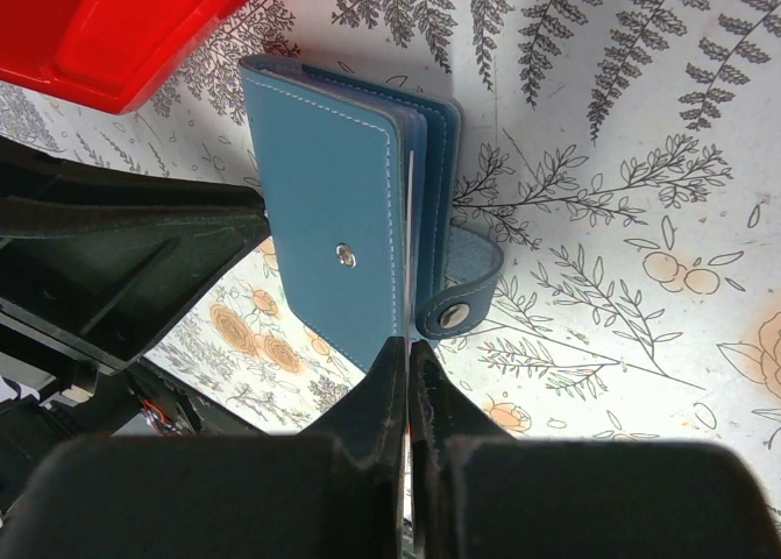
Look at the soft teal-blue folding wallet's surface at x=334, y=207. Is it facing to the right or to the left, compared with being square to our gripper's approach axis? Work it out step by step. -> Normal (right, down, forward): [-0.70, 0.44, -0.56]
Fingers: [0.03, -0.76, 0.65]
Result: To the left.
